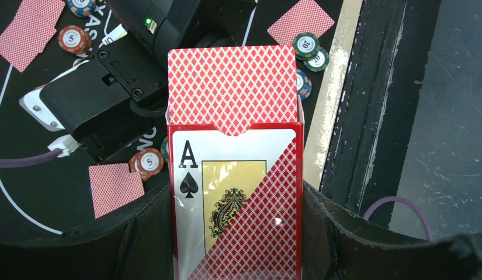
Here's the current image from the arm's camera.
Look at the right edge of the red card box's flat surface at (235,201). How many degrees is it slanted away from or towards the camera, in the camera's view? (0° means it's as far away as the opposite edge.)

towards the camera by 6 degrees

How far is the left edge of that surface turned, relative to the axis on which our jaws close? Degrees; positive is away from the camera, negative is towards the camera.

3

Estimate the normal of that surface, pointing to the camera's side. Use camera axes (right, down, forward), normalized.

[-0.08, 0.02, -1.00]

